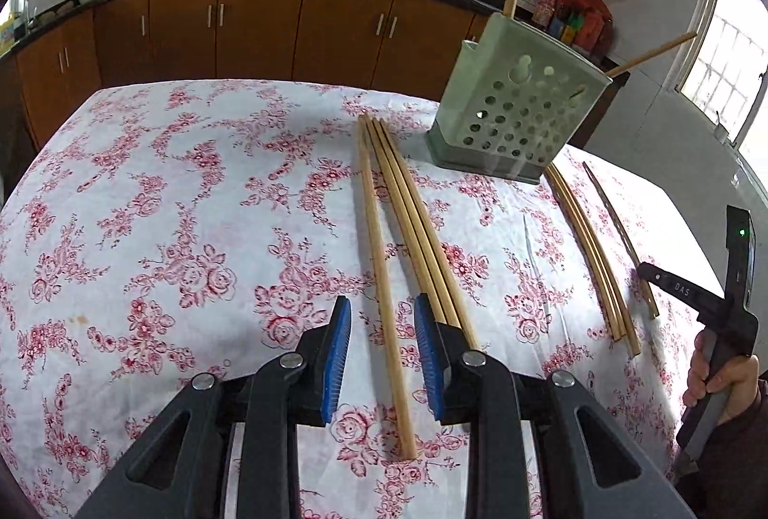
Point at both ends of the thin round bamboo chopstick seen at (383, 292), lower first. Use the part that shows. (409, 459) and (359, 123)
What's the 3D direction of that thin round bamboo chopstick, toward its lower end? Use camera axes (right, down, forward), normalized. x=0.13, y=0.84, z=-0.53
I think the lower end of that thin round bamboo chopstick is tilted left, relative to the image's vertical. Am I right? no
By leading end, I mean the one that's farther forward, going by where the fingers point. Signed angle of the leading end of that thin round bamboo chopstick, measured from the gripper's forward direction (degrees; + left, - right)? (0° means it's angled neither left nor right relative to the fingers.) 9
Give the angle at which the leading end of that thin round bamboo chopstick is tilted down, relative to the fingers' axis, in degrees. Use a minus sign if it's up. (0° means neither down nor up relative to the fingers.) -37
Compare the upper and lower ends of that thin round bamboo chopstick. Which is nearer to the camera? the lower end
